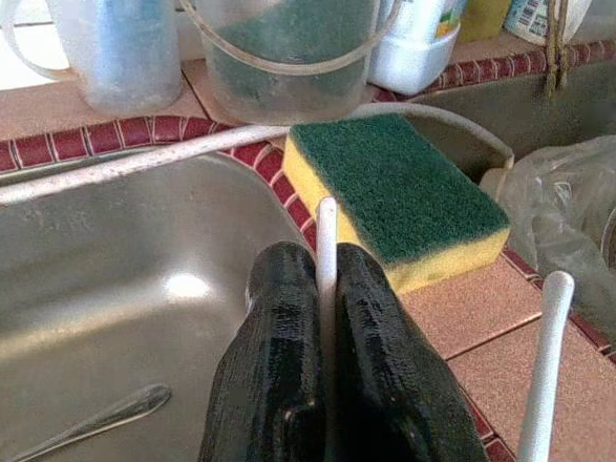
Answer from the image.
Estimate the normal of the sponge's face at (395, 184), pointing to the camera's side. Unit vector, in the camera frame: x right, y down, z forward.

x=0.12, y=-0.65, z=-0.75

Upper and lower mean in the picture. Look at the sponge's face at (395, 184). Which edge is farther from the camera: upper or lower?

the upper edge

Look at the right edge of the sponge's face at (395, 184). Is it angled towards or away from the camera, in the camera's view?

away from the camera

